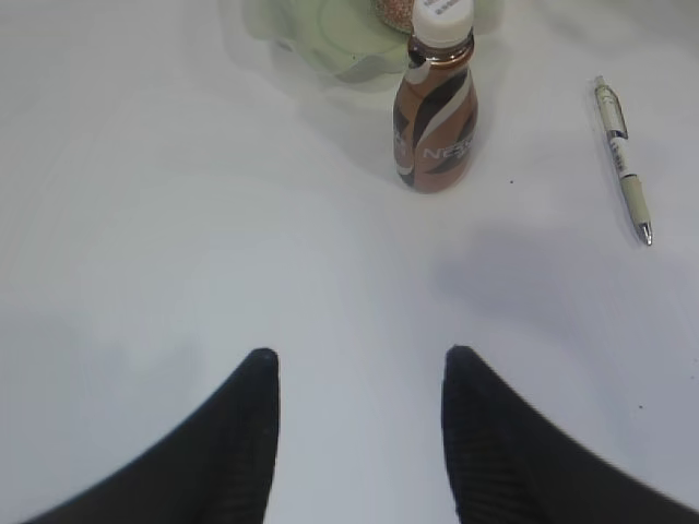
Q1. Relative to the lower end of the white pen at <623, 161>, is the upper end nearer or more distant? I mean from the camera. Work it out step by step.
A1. Ends: upper <600, 76>; lower <647, 245>
Axis, lower to upper (right, down, forward): [-0.04, -0.93, 0.36]
Result: More distant

